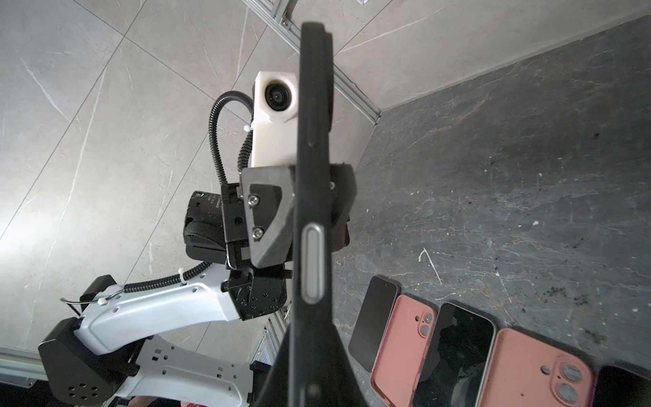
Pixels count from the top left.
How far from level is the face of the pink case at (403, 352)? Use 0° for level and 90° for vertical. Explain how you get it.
Normal (right, down, forward): (-0.77, -0.46, -0.44)
Up: (-0.77, -0.46, -0.44)
Result: 1°.
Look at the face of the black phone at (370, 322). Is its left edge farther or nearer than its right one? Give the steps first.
Normal (right, down, forward): (-0.78, -0.44, -0.44)
Result: Farther.
